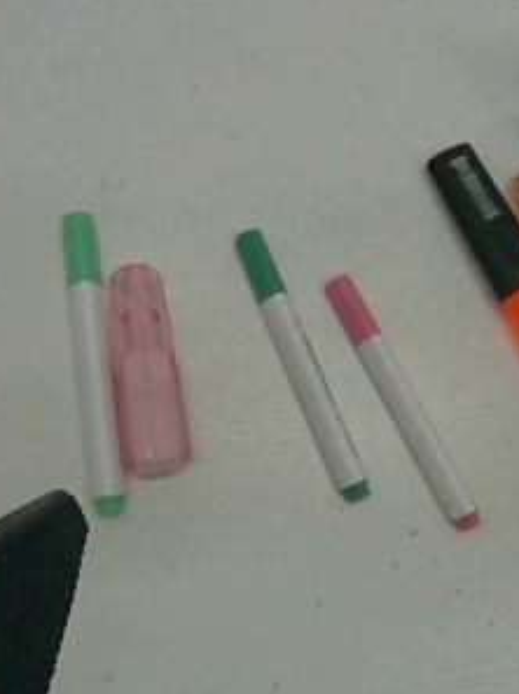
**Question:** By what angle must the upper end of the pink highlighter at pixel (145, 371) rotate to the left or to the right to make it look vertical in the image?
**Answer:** turn it right by 7°

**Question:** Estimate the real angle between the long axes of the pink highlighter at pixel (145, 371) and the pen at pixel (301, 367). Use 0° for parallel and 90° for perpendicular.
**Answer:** 15°

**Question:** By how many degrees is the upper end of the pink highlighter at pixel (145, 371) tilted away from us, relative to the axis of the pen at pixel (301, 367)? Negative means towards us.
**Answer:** 4

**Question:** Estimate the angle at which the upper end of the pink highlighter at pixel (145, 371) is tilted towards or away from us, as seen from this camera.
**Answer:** away by 15°

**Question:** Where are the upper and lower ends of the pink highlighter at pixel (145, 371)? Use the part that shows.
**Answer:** (133, 264) and (158, 476)

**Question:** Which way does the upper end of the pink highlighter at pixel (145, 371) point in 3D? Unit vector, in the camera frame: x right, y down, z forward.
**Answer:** (-0.13, -0.95, 0.27)

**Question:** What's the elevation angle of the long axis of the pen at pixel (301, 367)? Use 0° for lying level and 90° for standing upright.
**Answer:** 0°

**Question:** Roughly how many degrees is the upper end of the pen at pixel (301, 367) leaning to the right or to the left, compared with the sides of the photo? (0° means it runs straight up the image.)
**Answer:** left by 23°

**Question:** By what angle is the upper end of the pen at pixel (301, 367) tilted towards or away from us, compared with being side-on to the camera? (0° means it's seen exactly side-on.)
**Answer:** away by 8°

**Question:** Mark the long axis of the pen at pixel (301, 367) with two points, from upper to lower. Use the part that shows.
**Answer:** (244, 231) and (357, 500)

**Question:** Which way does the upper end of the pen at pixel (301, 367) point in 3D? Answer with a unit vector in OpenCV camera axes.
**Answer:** (-0.37, -0.91, 0.17)

